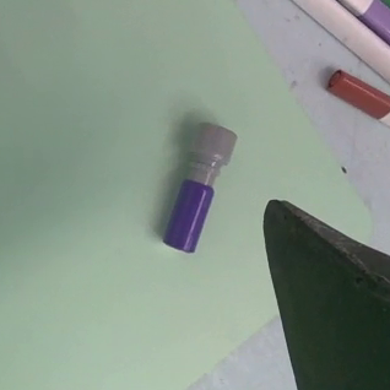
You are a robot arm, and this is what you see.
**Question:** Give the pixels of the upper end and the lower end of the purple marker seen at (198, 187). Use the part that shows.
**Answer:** (219, 126) and (176, 248)

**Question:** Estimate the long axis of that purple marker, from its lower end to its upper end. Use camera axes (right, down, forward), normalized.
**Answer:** x=0.34, y=-0.94, z=0.04

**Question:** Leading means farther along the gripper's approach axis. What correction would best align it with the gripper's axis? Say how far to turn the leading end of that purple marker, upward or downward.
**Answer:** Turn it 35° down.

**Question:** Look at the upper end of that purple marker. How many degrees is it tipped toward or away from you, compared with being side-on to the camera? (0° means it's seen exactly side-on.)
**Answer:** 3° away.

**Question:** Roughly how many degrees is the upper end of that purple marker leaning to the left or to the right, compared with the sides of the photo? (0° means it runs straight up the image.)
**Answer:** 19° right.

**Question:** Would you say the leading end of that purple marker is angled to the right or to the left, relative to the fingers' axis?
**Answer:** Right.

